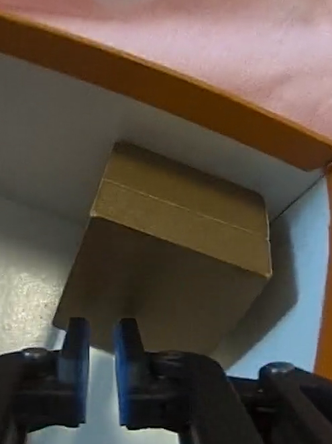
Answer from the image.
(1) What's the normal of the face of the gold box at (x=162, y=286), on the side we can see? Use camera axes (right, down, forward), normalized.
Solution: x=-0.11, y=0.61, z=-0.78
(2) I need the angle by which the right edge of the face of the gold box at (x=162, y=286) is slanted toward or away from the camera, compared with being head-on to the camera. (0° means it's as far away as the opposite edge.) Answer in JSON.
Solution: {"direction": "toward", "degrees": 10}
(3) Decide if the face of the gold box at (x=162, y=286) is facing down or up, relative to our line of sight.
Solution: down
